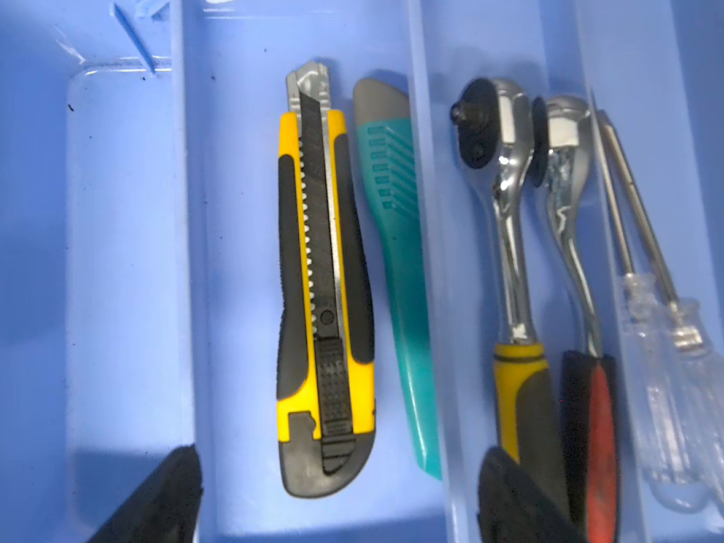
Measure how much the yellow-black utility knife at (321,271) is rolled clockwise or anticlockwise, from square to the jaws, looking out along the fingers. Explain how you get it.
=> Ends: upper (306,62); lower (338,495)
Axis, lower to upper (right, down, forward): (-0.09, -0.99, 0.08)
Fingers: (-0.05, -0.52, 0.85)
Result: anticlockwise by 6 degrees
